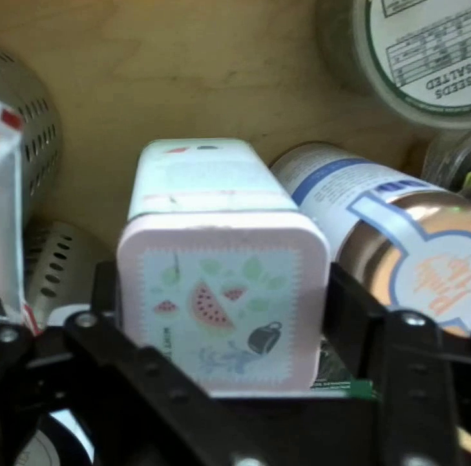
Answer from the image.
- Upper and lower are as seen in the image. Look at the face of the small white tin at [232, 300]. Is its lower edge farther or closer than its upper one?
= farther
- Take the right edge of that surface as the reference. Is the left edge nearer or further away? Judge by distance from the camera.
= nearer
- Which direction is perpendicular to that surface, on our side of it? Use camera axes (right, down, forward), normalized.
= (0.18, 0.36, -0.92)
